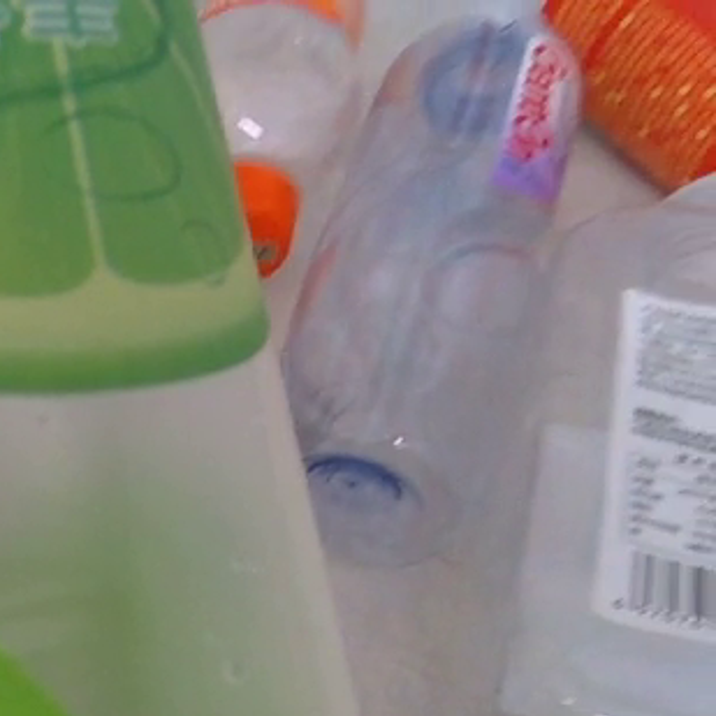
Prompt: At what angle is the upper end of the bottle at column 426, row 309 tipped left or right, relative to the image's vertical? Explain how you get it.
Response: Ends: upper column 500, row 6; lower column 364, row 562
Result: 14 degrees right

